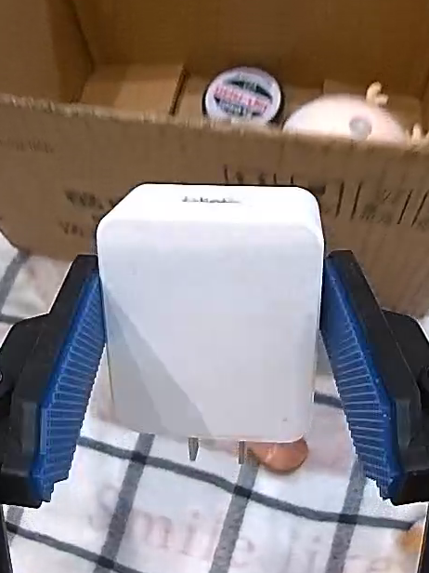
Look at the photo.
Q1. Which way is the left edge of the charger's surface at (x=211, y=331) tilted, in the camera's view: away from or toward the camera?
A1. Away.

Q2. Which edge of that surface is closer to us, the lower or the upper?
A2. Upper.

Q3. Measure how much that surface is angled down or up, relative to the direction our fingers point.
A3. 10° up.

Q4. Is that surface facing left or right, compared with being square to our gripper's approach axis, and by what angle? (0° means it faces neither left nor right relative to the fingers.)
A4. 8° left.

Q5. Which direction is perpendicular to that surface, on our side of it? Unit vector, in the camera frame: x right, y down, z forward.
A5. x=-0.13, y=0.37, z=-0.92

